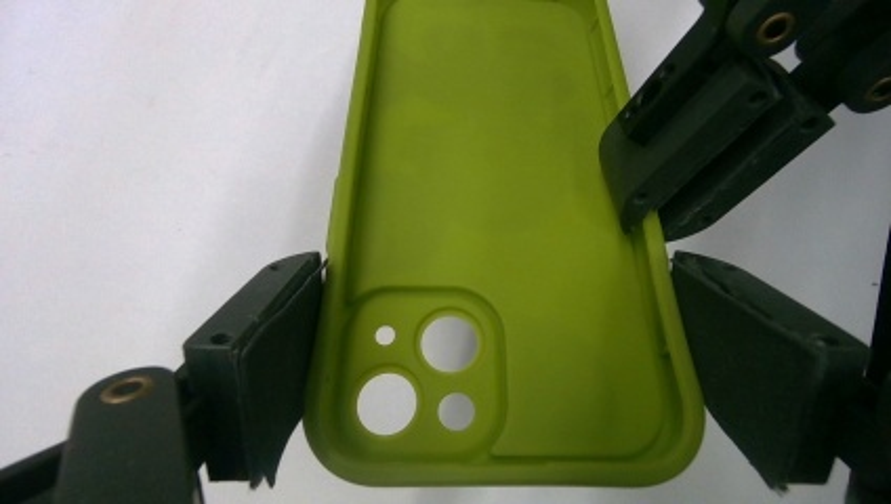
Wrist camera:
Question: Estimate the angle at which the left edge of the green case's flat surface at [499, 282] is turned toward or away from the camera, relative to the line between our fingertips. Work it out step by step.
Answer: Normal (right, down, forward): (-0.03, -0.49, -0.87)
Line between the fingertips: (1.00, 0.00, 0.00)
Result: away from the camera by 2°

